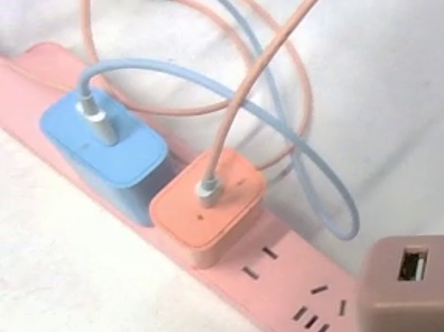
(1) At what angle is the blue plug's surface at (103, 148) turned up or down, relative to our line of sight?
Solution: 25° up.
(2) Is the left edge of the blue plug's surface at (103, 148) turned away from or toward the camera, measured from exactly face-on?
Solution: Away from the camera.
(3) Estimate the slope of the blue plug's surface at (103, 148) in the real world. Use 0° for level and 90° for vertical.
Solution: 1°.
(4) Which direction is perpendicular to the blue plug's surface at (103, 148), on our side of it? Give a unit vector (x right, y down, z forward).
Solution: [-0.09, -0.40, -0.91]
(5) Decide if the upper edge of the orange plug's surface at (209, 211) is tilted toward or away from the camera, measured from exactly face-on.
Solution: Away from the camera.
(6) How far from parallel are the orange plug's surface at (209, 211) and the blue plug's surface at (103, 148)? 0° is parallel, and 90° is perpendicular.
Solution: 9°.
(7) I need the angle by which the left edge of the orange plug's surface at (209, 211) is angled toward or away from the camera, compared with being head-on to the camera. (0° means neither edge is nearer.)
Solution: 1° toward the camera.
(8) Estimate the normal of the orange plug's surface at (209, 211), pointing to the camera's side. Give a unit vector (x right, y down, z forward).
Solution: [0.03, -0.30, -0.95]
